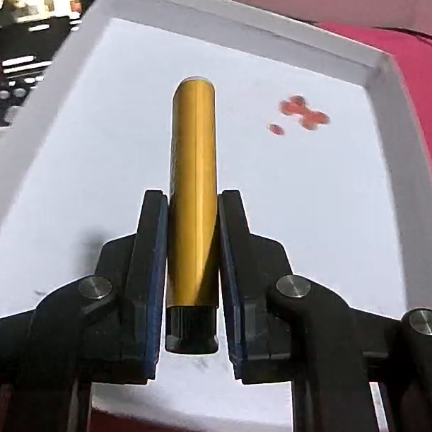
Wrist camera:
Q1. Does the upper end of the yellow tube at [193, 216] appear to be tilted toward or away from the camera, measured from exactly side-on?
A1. Away.

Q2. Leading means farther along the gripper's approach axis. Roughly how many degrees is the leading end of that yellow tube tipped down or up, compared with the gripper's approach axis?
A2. Up by 39°.

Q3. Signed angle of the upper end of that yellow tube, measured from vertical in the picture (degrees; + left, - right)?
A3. 0

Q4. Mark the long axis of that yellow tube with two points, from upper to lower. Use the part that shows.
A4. [192, 78] and [194, 353]

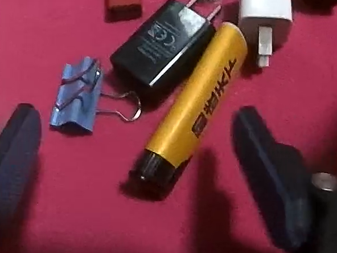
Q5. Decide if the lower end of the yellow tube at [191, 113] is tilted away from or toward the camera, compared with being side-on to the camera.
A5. Toward.

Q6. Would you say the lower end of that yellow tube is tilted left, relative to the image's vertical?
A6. Yes.

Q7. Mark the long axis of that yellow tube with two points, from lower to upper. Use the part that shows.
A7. [140, 196] and [239, 27]

